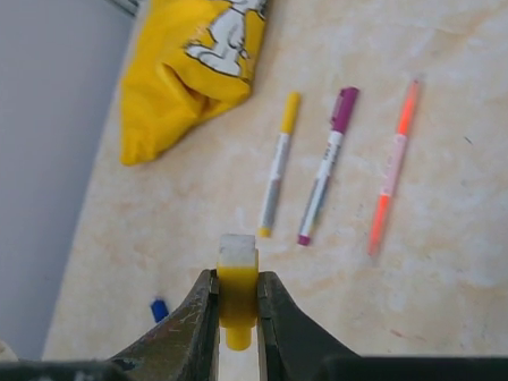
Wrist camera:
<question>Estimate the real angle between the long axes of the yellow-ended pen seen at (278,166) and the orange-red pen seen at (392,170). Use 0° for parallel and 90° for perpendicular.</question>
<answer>6 degrees.</answer>
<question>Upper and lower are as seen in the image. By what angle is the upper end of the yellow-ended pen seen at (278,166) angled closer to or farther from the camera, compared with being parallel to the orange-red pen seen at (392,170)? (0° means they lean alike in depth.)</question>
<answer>4 degrees farther.</answer>
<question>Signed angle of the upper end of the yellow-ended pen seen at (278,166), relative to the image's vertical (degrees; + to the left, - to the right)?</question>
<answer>-12</answer>
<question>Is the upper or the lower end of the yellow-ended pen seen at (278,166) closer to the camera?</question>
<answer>Lower.</answer>
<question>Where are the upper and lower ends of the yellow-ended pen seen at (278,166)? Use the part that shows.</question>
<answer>(295,92) and (263,236)</answer>
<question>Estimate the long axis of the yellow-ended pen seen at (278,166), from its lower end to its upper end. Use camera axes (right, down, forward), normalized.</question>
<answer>[0.22, -0.95, 0.24]</answer>
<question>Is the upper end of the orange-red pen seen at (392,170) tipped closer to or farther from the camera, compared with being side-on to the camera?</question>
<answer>Farther.</answer>
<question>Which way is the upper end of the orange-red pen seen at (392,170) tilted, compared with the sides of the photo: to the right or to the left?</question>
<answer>Right.</answer>
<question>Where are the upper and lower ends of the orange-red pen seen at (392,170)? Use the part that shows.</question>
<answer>(416,79) and (370,254)</answer>
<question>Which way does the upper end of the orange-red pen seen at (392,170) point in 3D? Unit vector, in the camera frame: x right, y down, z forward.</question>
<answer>[0.28, -0.94, 0.17]</answer>
